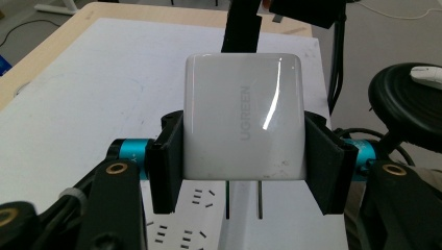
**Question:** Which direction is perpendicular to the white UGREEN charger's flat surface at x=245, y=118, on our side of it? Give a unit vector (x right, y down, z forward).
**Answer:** x=-0.04, y=-0.11, z=-0.99

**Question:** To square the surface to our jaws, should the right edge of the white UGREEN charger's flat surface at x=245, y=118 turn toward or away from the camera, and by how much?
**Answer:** Turn it away from the camera by 2 degrees

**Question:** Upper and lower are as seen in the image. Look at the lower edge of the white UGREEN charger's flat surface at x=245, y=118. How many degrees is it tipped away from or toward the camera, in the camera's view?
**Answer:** Toward by 8 degrees

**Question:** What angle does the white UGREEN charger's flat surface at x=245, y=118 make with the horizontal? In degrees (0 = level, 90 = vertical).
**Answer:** 31 degrees

